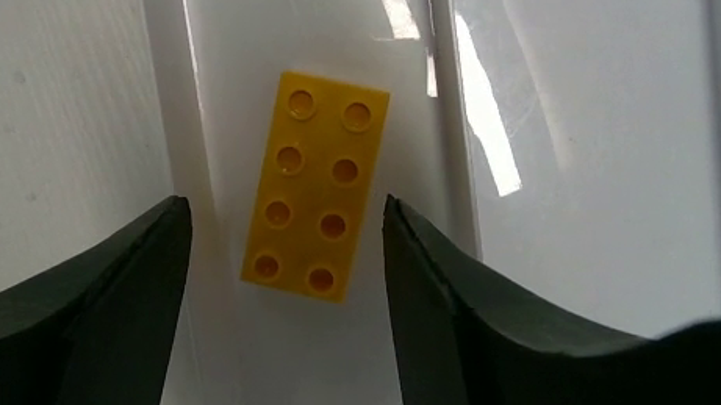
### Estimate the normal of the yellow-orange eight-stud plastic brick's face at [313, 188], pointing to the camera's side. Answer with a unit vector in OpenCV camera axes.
x=0.03, y=0.18, z=-0.98

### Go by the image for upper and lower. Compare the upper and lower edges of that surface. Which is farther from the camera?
Lower.

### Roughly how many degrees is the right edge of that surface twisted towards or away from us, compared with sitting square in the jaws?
3° towards.

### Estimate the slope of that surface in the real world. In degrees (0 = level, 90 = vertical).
4°.

